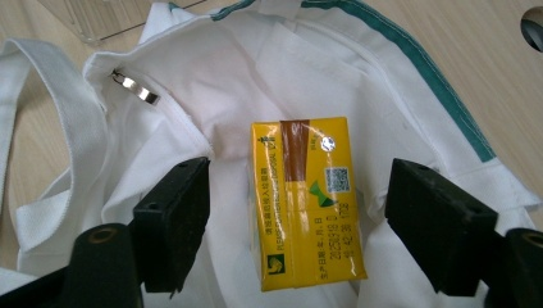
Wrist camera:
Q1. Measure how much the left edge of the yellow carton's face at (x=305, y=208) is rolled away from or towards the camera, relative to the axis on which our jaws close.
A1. Towards by 4°

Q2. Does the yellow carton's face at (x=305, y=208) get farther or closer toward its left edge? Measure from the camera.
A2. Closer

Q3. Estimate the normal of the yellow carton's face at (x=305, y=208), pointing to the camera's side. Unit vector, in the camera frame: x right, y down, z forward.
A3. [0.08, -0.20, -0.98]

